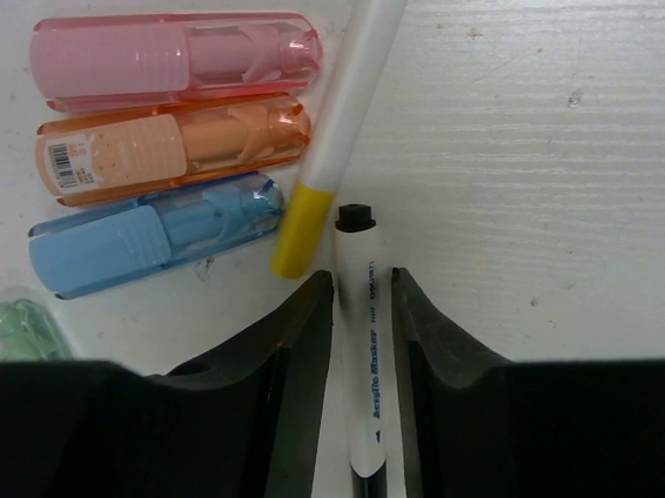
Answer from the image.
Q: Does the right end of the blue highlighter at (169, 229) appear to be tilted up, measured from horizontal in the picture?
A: yes
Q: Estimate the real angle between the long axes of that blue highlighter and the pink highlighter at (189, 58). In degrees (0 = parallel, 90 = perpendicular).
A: 13°
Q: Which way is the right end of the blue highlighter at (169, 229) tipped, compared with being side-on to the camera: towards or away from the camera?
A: towards
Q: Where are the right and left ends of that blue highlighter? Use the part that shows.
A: (282, 194) and (34, 270)
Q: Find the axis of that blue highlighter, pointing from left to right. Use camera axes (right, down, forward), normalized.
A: [0.94, -0.27, -0.20]
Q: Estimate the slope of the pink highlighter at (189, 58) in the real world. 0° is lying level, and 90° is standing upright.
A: 4°
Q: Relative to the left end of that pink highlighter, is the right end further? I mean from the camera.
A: no
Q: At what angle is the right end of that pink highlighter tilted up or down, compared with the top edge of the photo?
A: 5° up
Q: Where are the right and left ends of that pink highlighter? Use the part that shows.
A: (320, 47) and (31, 70)
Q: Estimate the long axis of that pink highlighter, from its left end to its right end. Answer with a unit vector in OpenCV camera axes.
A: [0.99, -0.05, -0.14]
